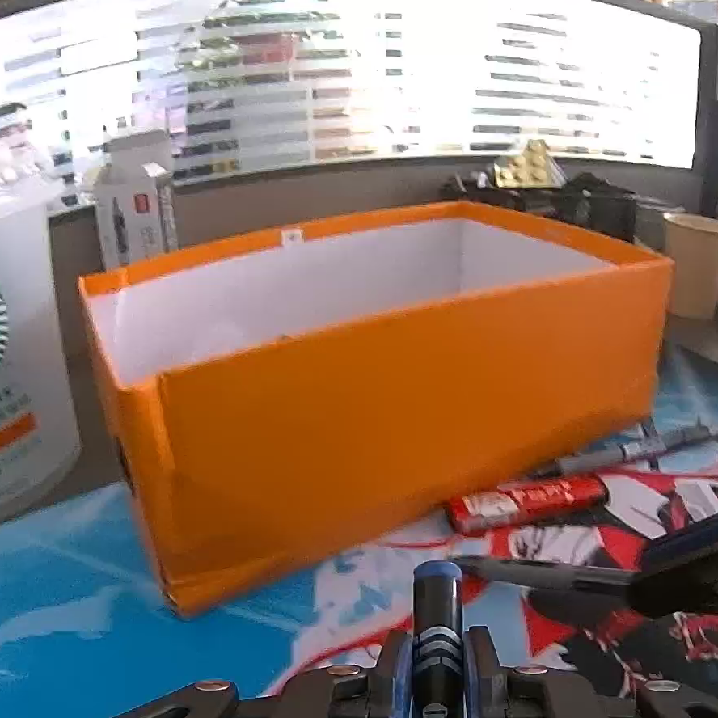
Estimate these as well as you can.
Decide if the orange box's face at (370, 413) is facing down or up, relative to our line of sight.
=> down
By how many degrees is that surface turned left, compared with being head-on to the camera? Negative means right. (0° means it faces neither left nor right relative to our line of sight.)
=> -31
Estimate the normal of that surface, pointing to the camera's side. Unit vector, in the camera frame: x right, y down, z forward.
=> (0.46, 0.31, -0.83)
